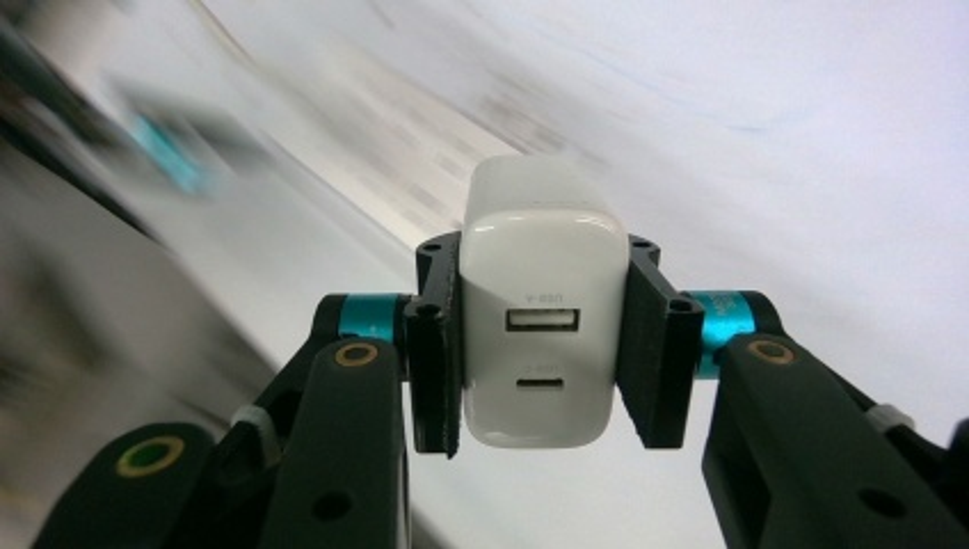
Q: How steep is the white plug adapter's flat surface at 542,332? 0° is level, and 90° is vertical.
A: 32°
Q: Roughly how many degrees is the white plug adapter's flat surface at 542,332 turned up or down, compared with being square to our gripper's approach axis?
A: Down by 1°
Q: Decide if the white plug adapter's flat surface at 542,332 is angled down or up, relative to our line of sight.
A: Down
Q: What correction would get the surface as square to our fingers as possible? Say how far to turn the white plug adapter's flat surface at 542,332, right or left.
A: Turn it right by 1°
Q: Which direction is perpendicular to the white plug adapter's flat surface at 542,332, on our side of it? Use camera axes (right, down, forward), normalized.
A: (-0.02, 0.32, -0.95)
